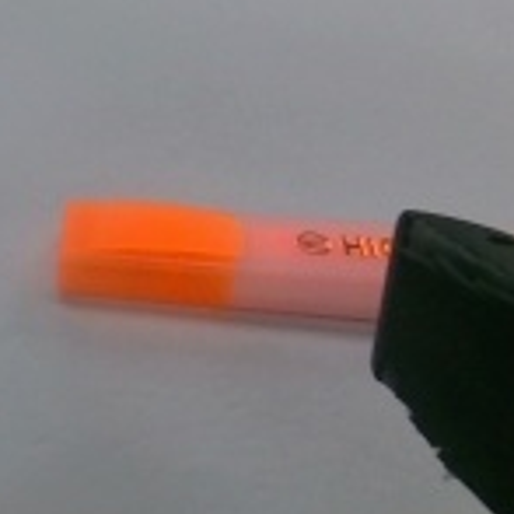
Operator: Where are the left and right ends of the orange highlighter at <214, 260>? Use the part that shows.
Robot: <61, 242> and <388, 280>
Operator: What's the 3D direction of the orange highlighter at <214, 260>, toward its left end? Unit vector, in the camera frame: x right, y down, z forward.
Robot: (-0.98, -0.10, -0.19)
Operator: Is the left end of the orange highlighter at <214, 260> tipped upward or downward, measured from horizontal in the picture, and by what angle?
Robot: Up by 7 deg
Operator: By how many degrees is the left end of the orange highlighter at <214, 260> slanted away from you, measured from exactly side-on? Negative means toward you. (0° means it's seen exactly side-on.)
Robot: -9
